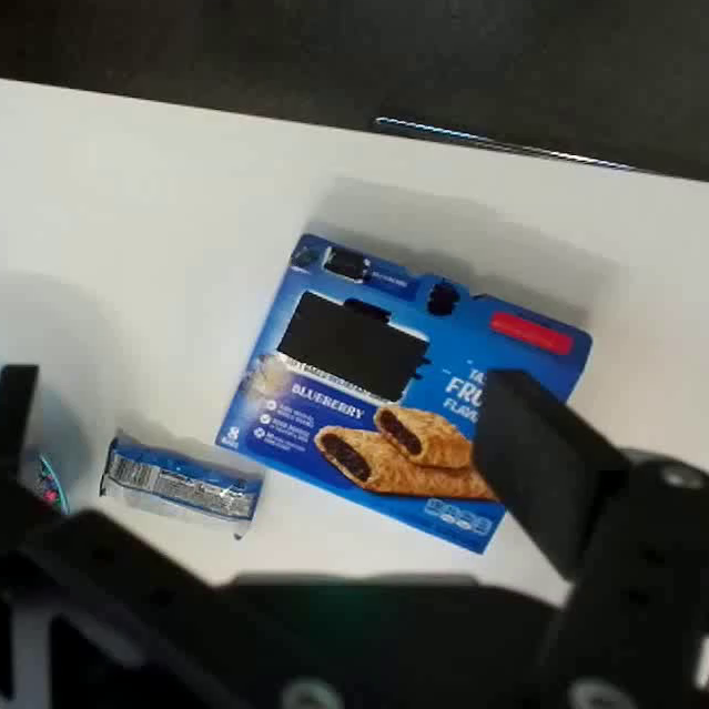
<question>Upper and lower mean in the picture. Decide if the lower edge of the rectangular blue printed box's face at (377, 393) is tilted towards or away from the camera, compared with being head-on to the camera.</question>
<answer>away</answer>
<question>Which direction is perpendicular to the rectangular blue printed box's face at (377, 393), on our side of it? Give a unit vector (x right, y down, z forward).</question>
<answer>x=0.07, y=0.25, z=-0.97</answer>
